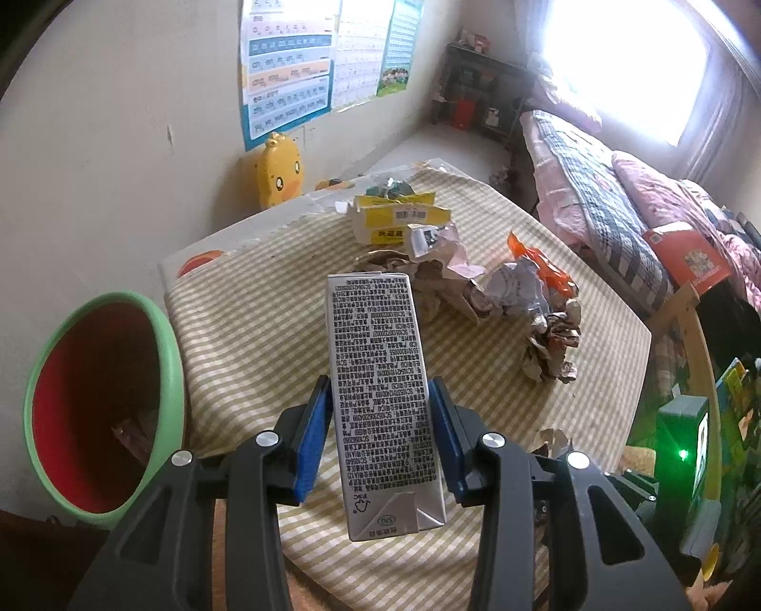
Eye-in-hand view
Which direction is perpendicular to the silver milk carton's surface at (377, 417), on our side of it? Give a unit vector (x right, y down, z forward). x=0.11, y=-0.45, z=-0.89
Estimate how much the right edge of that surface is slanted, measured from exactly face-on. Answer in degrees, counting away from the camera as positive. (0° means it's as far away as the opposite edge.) 6
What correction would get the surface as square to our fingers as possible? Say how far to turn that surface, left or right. Turn it 7 deg left
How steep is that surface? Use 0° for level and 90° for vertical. 10 deg
